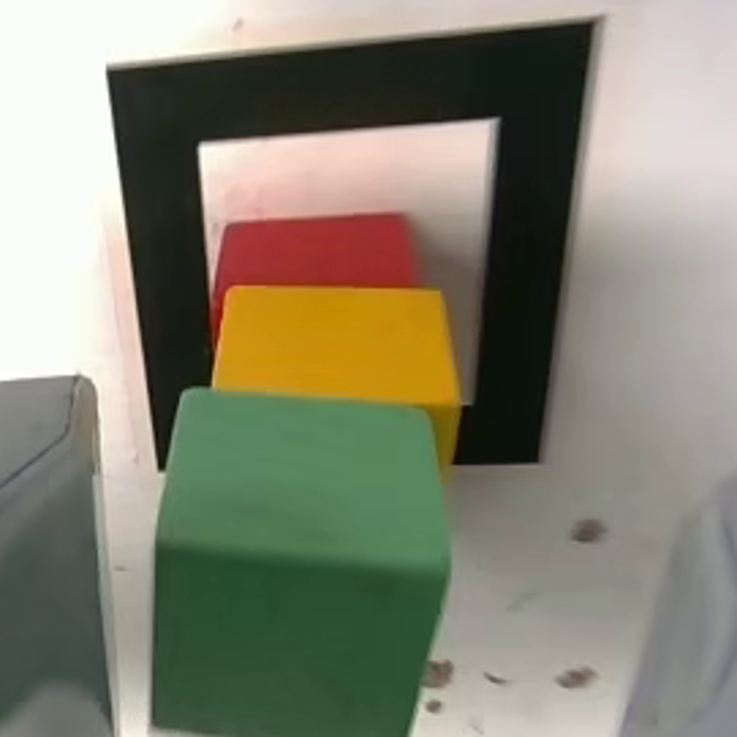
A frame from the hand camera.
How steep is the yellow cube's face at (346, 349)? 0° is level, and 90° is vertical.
90 degrees
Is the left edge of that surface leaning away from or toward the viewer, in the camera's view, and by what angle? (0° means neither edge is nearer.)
1 degree toward
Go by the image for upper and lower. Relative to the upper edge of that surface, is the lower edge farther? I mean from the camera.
No
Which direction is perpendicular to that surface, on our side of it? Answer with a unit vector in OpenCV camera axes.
[0.02, -0.85, -0.52]
